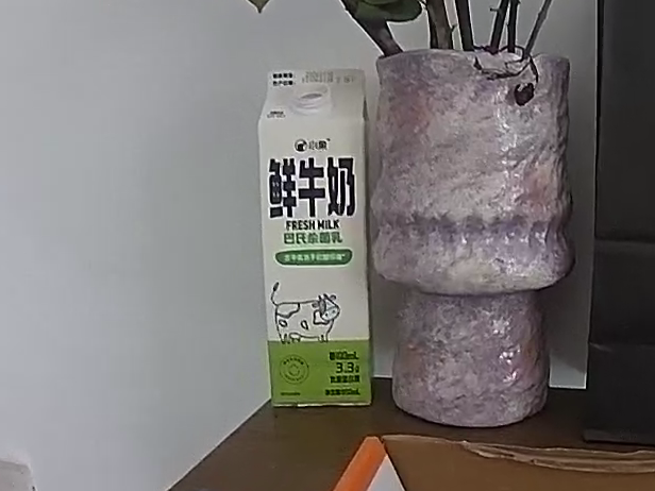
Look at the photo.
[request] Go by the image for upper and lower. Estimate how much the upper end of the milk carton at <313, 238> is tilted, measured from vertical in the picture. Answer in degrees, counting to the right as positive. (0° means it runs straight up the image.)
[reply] -2
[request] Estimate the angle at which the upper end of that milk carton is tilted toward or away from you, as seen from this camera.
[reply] toward by 8°
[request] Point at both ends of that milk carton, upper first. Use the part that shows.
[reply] <310, 71> and <321, 406>
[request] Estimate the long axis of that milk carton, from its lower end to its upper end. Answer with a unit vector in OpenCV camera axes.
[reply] (-0.03, -0.99, -0.14)
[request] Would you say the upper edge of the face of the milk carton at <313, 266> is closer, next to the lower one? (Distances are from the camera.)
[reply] yes
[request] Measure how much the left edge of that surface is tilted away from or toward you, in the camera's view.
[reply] away by 7°
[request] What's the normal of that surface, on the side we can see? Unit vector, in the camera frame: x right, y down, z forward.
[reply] (-0.11, 0.15, -0.98)
